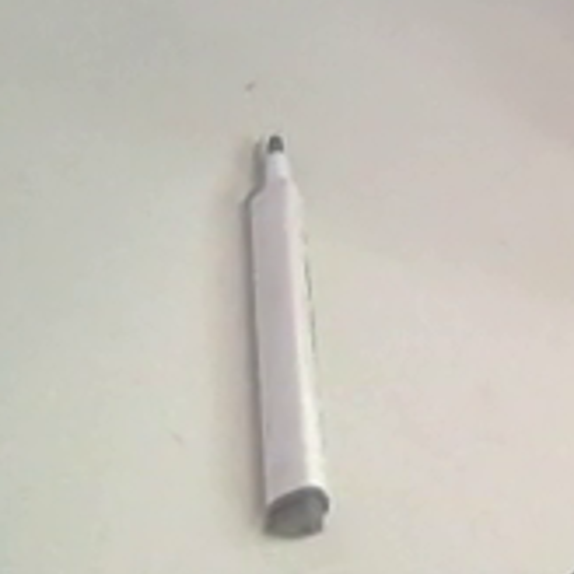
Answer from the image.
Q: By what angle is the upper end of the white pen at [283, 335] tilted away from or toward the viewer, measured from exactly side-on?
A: 36 deg away
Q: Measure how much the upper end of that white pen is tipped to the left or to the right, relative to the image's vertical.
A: 4 deg left
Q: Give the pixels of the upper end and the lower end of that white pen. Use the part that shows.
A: [270, 138] and [298, 535]
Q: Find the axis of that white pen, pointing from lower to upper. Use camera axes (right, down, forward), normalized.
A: (-0.07, -0.79, 0.60)
